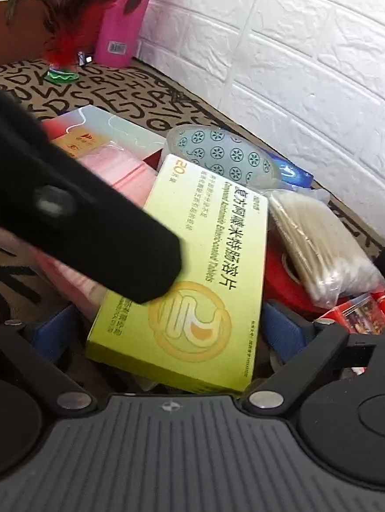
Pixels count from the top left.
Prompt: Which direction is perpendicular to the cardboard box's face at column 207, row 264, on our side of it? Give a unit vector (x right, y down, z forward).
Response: (0.31, -0.55, -0.78)

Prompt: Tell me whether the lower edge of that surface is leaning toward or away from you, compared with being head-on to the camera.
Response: Toward me.

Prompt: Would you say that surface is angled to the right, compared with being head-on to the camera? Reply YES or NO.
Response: YES

